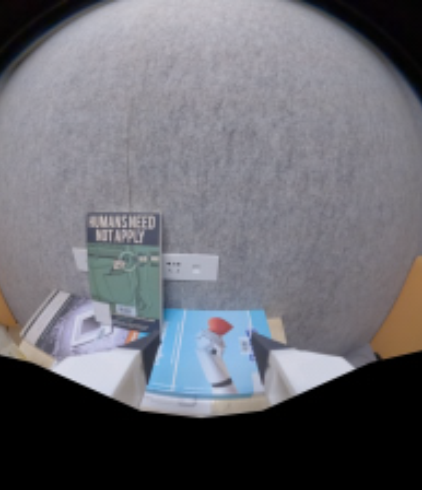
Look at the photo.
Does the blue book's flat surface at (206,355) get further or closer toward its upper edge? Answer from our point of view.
Further
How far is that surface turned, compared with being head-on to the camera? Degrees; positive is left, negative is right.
-2
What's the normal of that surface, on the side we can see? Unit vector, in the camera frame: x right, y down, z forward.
[0.03, -0.91, -0.41]
